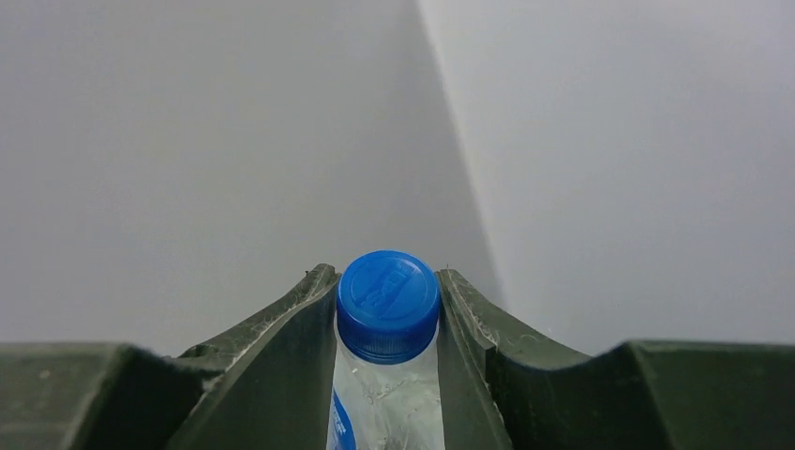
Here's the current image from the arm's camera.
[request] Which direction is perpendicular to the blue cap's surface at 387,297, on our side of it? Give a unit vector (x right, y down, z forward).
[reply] (0.01, -0.65, -0.76)
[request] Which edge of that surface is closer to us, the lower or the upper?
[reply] lower
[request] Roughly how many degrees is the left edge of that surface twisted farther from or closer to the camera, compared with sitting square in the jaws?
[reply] 0°
